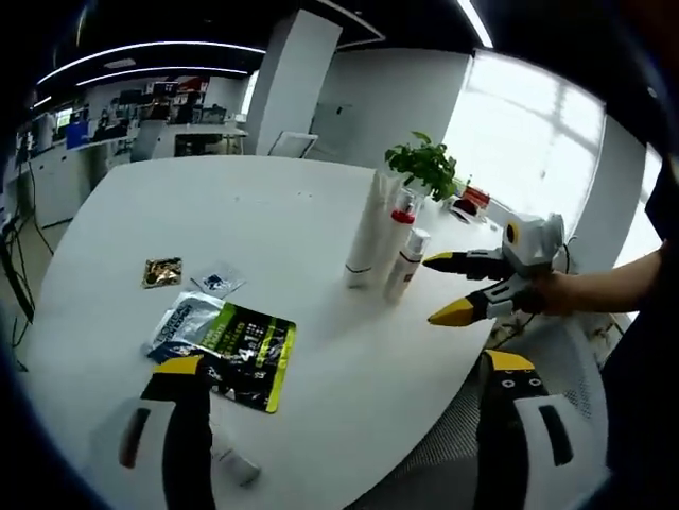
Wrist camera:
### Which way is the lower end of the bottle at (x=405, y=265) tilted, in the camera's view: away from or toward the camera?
away

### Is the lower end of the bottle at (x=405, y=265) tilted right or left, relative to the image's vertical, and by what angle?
left by 26°

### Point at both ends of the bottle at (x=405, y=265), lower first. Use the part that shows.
(x=387, y=301) and (x=422, y=229)

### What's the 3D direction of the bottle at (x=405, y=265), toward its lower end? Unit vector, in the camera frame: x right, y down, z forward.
(-0.28, 0.84, 0.48)

